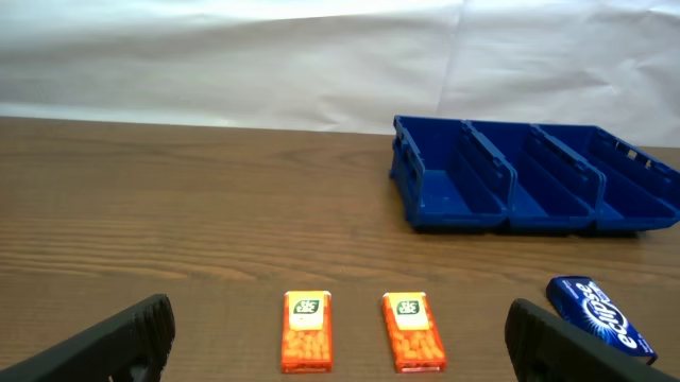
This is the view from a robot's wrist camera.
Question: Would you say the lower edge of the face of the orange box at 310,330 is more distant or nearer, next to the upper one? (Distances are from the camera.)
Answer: nearer

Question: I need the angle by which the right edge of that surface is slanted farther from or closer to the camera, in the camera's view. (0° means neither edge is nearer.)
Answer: 1° farther

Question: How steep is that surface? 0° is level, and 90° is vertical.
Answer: 2°

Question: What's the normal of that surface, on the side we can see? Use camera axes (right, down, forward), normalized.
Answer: (0.07, -0.82, -0.57)

